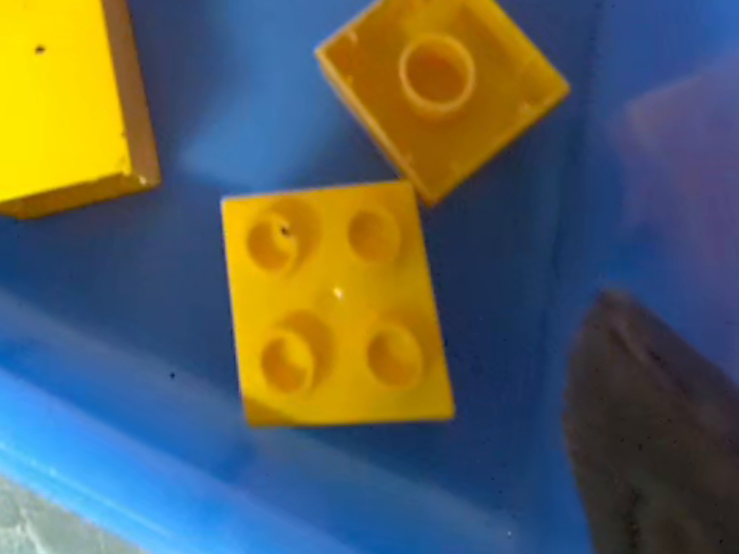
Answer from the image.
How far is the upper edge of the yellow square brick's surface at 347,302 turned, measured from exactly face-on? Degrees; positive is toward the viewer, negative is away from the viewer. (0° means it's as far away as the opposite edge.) 0
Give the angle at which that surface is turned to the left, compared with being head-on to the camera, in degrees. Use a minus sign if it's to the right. -3
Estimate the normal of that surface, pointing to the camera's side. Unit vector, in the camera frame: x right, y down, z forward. (0.07, -0.02, -1.00)
